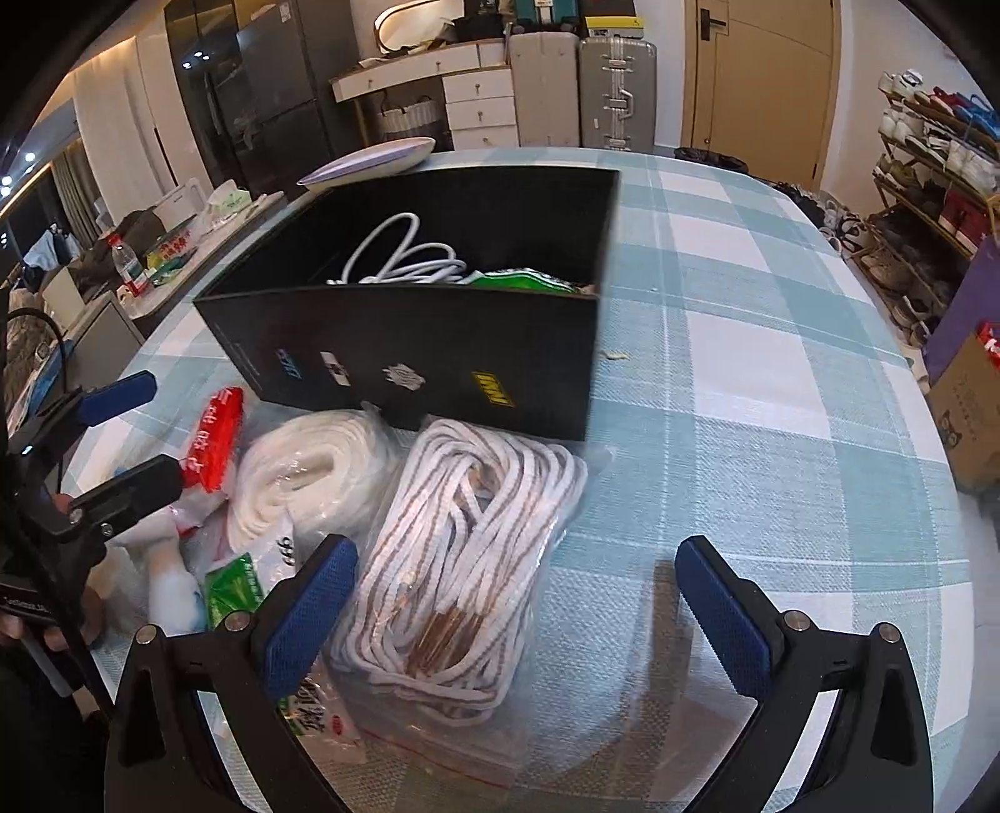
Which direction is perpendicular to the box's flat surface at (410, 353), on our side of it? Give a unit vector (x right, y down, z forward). x=-0.28, y=0.75, z=-0.59
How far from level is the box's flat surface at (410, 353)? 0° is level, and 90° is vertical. 89°
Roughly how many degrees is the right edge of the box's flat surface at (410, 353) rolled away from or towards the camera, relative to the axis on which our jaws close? 15° towards the camera
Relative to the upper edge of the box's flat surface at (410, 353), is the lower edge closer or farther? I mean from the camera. farther
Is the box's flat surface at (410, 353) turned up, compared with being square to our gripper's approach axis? no
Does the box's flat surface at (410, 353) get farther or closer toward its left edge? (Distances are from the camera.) farther
